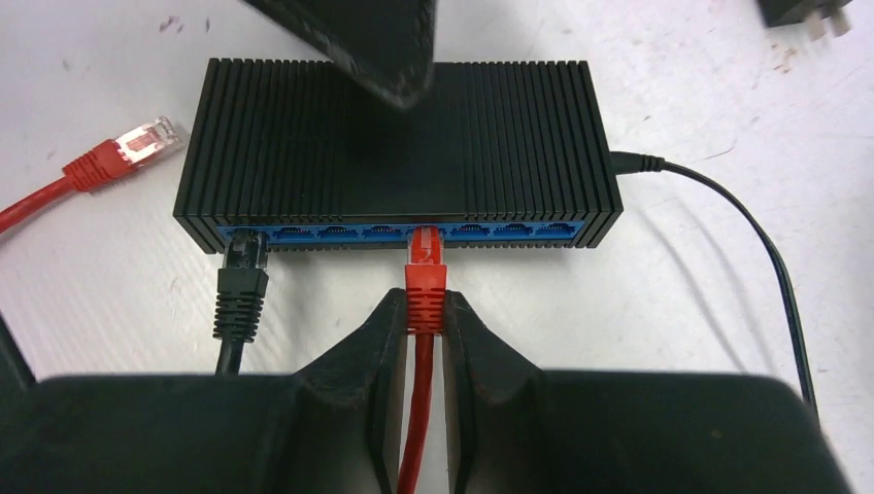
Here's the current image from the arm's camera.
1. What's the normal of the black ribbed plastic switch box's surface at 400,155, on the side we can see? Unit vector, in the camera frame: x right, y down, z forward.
(0.05, -0.36, -0.93)
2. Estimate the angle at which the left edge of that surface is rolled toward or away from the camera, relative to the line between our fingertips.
2 degrees toward
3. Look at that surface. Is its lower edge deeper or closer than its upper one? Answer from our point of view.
closer
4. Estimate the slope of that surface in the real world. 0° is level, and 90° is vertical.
12 degrees
